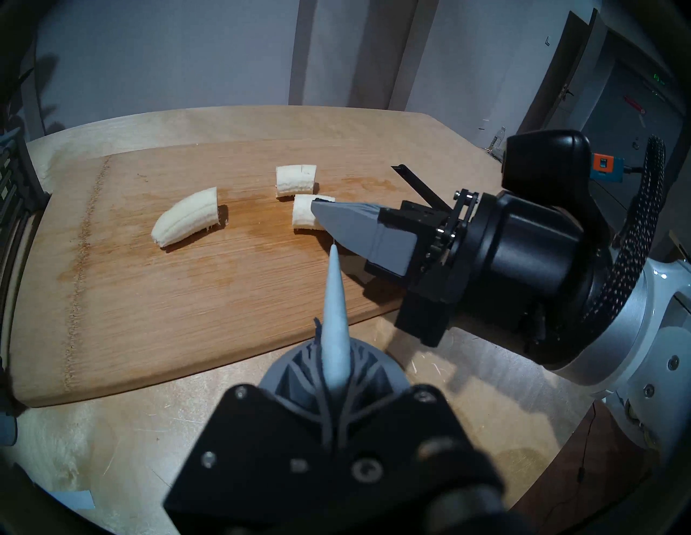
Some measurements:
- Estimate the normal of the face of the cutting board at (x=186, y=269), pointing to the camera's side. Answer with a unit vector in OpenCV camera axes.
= (0.21, -0.64, -0.74)
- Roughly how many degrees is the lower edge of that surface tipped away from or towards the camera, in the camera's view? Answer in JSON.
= {"direction": "towards", "degrees": 41}
